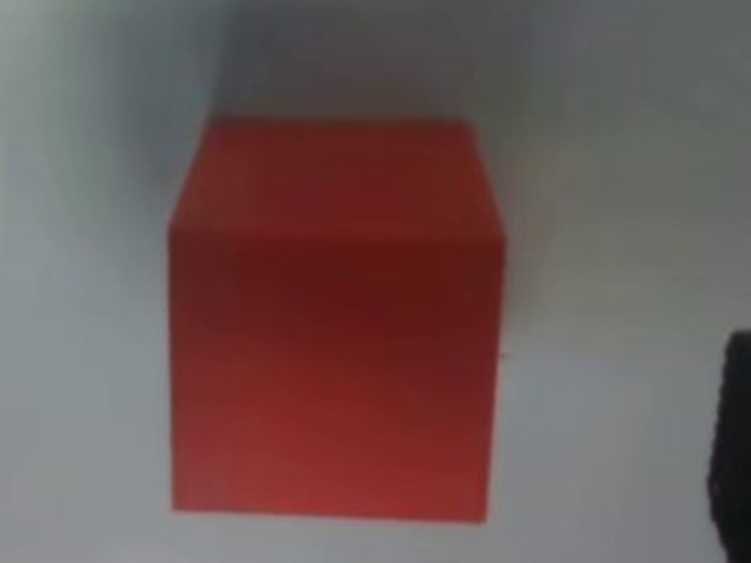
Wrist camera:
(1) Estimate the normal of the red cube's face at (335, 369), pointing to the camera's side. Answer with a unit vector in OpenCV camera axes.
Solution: x=0.06, y=0.46, z=-0.89
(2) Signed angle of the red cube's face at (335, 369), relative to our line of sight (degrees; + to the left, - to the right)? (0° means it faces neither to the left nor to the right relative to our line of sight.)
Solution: -2
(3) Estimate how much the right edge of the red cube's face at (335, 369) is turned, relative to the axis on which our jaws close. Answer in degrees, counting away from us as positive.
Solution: -3
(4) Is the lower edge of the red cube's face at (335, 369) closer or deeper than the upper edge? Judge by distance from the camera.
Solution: Deeper
